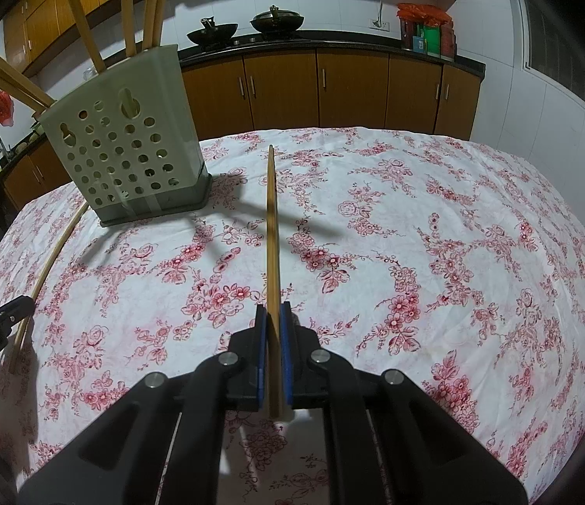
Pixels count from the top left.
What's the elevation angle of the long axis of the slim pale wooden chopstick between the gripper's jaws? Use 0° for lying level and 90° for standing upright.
1°
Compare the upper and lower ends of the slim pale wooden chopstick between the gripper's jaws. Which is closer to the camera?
Lower
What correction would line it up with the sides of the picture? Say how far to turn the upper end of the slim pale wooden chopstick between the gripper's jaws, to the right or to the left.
Turn it 1° right
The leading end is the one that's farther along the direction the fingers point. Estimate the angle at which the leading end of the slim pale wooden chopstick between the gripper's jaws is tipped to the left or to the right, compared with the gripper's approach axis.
1° left
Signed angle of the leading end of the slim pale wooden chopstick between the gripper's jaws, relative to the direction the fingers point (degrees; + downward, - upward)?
-36
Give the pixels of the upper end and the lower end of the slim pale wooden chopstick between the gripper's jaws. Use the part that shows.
(271, 145) and (275, 418)
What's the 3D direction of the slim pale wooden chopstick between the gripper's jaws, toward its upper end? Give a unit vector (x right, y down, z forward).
[-0.06, -0.77, 0.63]
